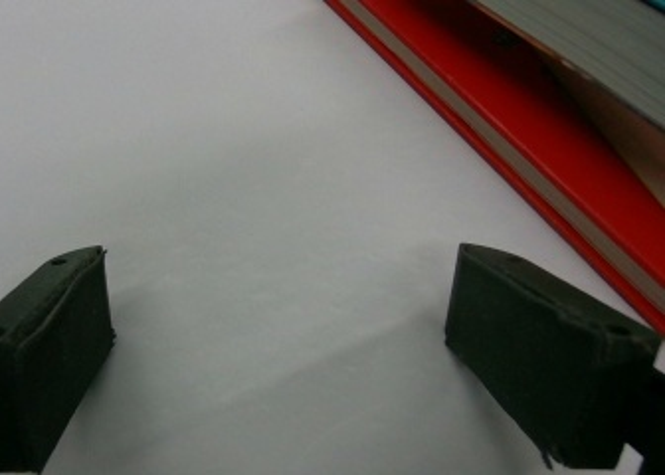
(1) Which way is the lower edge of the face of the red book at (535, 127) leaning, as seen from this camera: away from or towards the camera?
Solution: towards
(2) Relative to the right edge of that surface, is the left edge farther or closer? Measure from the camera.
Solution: closer
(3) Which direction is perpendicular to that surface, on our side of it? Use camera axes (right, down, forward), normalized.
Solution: x=0.15, y=-0.47, z=-0.87
